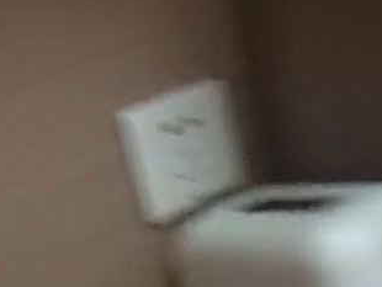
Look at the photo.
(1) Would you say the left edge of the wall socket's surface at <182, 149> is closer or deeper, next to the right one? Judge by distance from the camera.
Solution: Closer
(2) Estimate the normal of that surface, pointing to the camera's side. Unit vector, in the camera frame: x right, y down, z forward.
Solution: [0.54, -0.06, -0.84]
